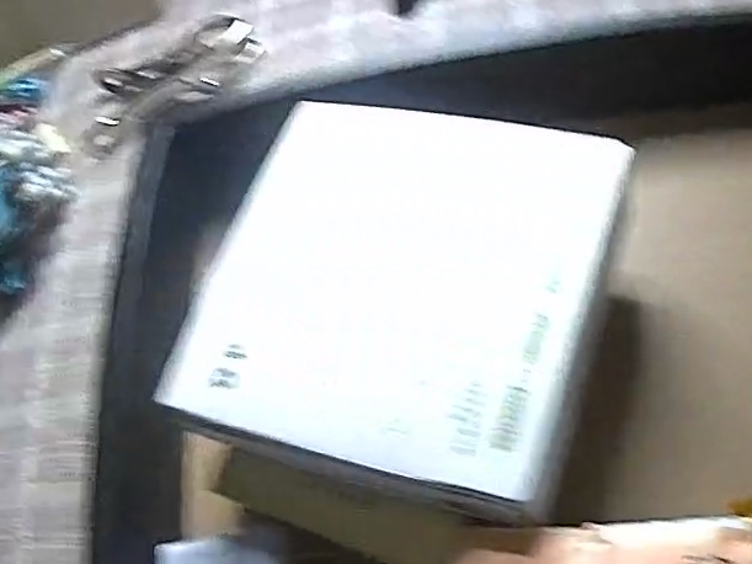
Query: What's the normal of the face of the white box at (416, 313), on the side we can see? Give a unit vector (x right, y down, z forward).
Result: (-0.30, -0.50, -0.81)
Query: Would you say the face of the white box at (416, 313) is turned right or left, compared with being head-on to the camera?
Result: left
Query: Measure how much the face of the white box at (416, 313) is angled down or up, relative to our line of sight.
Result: 29° up
